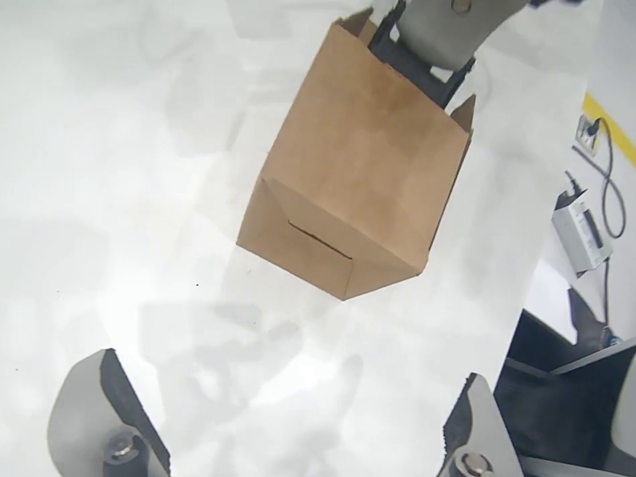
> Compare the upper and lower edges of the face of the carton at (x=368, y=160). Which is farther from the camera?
The upper edge.
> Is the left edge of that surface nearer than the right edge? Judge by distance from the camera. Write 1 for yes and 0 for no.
1
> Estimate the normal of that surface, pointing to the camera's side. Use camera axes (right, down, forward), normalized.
[0.35, -0.32, -0.88]
